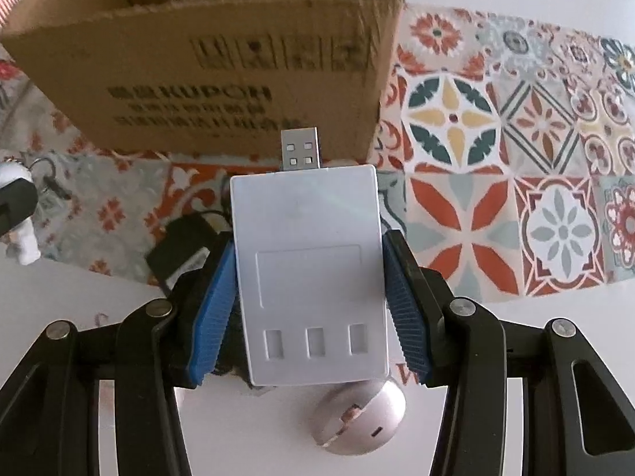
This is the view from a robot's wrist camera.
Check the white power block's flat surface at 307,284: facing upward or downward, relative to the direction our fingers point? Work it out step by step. Normal (right, down, forward): [-0.03, 0.06, -1.00]
Fingers: [-0.03, -0.49, 0.87]
Result: Up.
